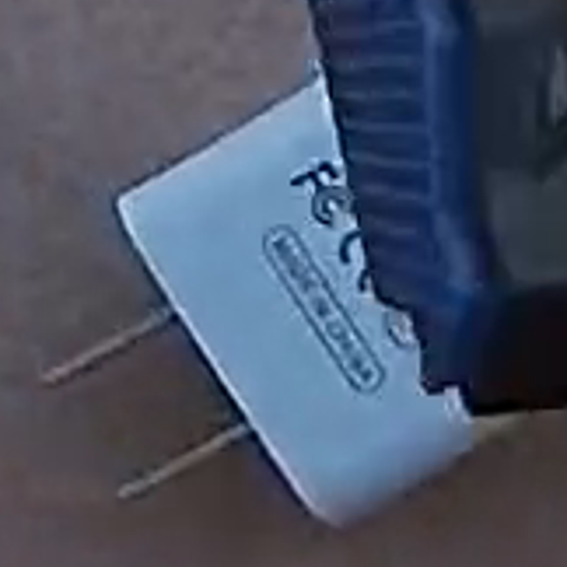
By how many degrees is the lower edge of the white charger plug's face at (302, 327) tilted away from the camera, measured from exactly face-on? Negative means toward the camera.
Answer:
8
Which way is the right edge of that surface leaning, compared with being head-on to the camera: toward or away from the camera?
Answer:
Toward
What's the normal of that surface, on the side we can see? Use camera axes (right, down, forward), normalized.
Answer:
x=-0.16, y=0.12, z=-0.98
